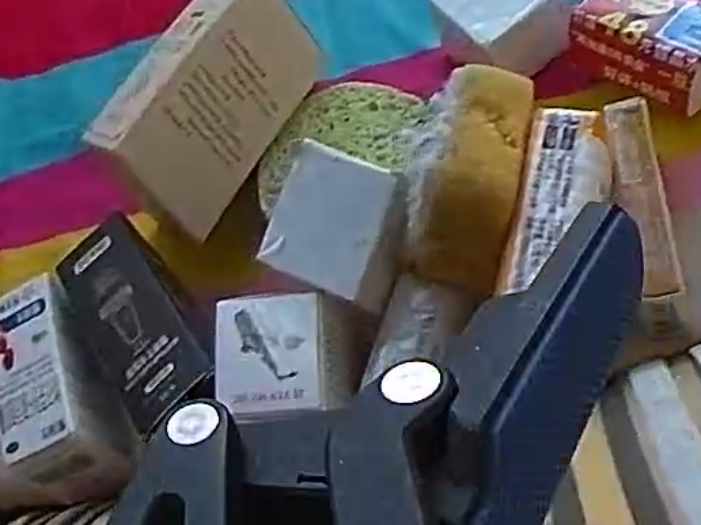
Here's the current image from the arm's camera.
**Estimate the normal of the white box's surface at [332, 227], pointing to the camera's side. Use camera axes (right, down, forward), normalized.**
(-0.35, -0.27, -0.90)

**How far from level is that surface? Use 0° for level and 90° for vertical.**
13°

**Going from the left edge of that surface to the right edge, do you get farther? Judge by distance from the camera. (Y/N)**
N

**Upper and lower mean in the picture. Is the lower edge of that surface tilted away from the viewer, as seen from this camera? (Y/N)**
N

